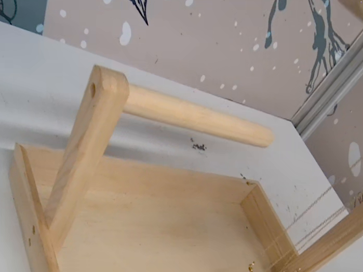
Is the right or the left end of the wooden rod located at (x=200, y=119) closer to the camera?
the left end
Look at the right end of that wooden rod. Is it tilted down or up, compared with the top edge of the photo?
down
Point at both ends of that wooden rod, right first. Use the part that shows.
(x=272, y=141) and (x=125, y=97)
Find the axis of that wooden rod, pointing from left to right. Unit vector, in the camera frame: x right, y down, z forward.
(0.77, 0.17, 0.61)
